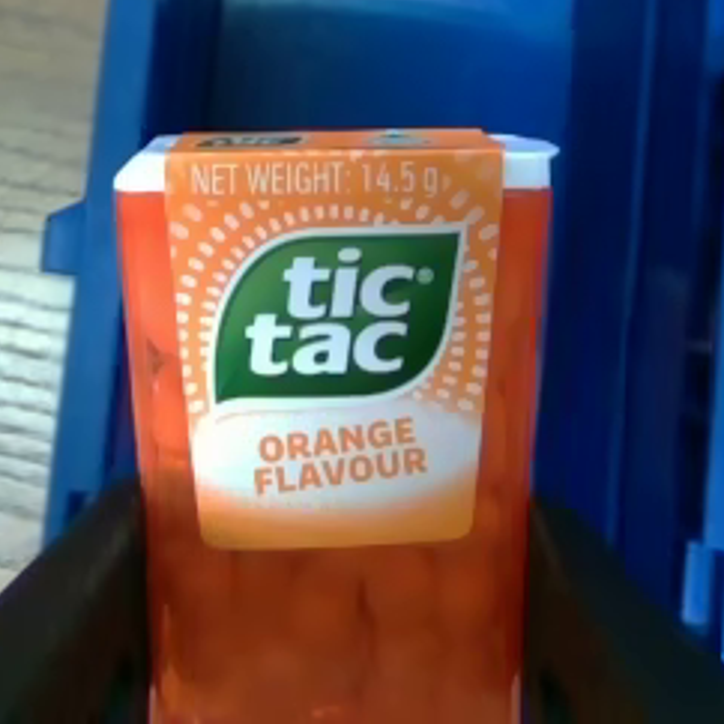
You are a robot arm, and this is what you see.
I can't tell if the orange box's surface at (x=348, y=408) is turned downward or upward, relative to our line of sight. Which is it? downward
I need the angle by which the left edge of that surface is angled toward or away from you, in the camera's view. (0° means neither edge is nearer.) 1 degree toward me
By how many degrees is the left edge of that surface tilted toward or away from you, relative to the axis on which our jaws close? 3 degrees toward me
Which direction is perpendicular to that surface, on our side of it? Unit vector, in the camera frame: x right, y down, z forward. [0.03, 0.36, -0.93]
